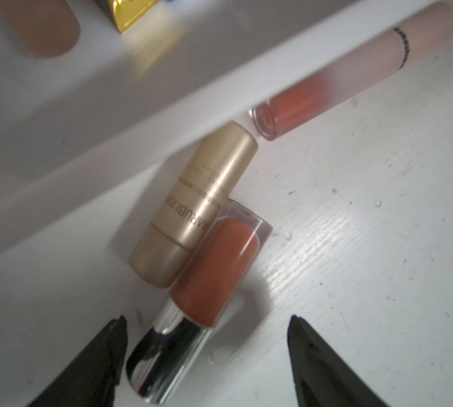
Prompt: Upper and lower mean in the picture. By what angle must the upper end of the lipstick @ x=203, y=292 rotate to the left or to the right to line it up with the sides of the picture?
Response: Turn it to the left by 30 degrees.

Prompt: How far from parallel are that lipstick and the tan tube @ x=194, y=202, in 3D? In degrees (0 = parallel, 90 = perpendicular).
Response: 3 degrees.

